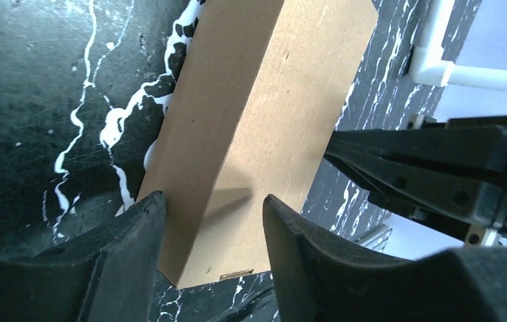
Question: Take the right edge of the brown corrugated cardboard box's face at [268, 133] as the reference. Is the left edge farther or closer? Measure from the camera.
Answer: closer

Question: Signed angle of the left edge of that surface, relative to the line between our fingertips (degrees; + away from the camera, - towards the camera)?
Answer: -42

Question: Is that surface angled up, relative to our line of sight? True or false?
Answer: false

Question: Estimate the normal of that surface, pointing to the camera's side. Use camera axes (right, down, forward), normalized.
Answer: (0.75, 0.34, -0.57)

